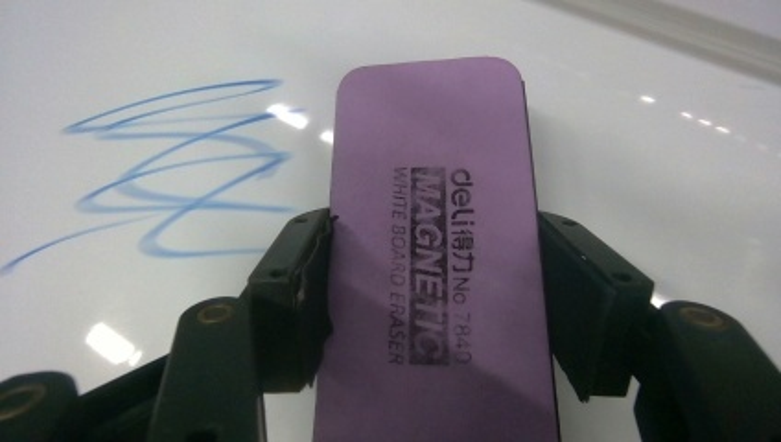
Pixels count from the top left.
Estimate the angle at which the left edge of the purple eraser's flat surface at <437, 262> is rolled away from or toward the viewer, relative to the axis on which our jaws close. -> 7 degrees away from the viewer.
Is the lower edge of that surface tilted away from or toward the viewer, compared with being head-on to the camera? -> Toward the viewer.
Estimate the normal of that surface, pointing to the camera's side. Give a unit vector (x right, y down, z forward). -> x=-0.12, y=-0.24, z=-0.96
